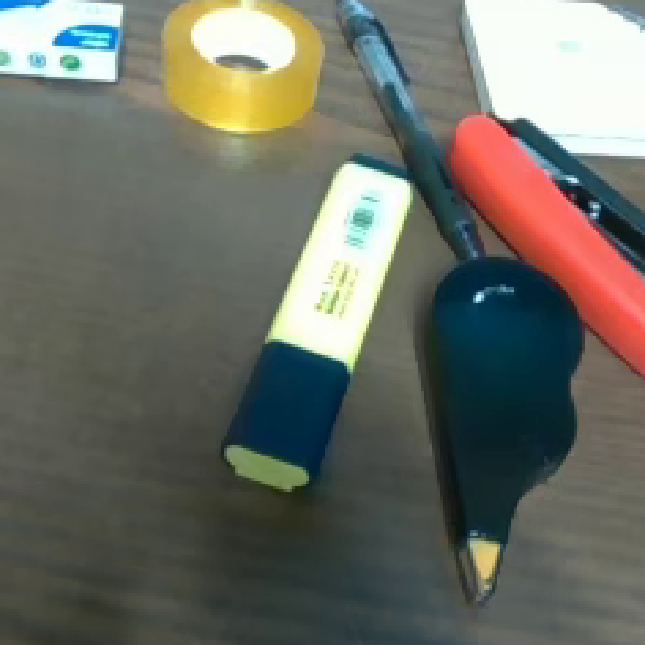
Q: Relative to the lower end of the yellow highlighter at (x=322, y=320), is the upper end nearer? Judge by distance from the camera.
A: no
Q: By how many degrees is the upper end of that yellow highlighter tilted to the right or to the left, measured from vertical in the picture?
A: right by 20 deg
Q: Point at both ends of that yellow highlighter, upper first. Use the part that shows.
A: (x=380, y=161) and (x=262, y=482)
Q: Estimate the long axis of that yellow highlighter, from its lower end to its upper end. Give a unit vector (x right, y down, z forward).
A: [0.28, -0.76, 0.59]
